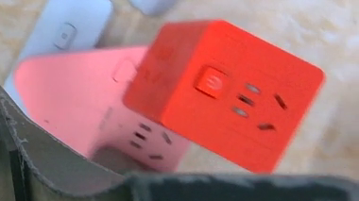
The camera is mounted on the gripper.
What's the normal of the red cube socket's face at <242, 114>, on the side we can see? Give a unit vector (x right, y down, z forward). (0.40, 0.14, -0.90)
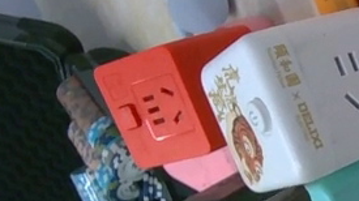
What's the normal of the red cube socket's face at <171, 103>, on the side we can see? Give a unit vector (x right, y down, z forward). (-0.70, 0.29, -0.66)
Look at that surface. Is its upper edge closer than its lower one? yes
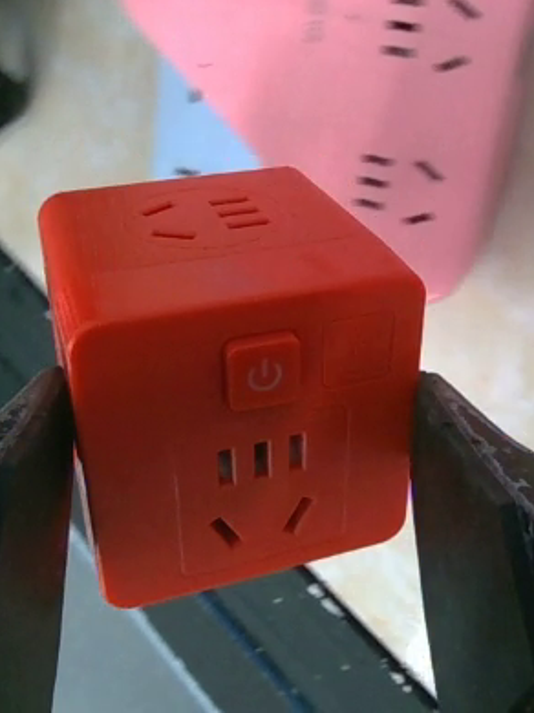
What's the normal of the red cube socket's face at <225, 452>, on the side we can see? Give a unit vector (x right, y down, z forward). (0.27, 0.48, -0.84)
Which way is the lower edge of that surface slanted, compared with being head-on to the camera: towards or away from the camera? away from the camera
